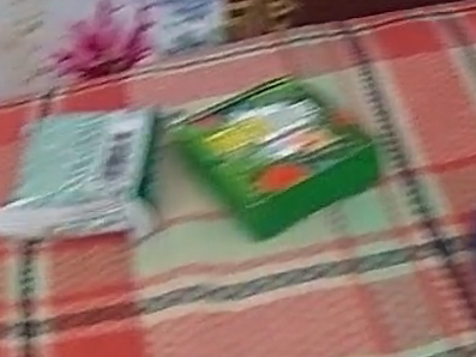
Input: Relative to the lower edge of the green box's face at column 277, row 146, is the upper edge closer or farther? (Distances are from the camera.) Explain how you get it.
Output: Normal (right, down, forward): x=-0.12, y=-0.75, z=-0.65
Result: farther
